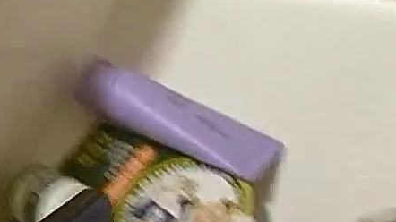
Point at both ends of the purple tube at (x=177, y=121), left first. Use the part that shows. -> (x=80, y=74) and (x=275, y=166)
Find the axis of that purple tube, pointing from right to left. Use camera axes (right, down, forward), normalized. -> [-0.88, -0.40, 0.26]
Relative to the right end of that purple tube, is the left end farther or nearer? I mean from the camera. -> farther
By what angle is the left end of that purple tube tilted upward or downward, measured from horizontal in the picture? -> upward by 25°
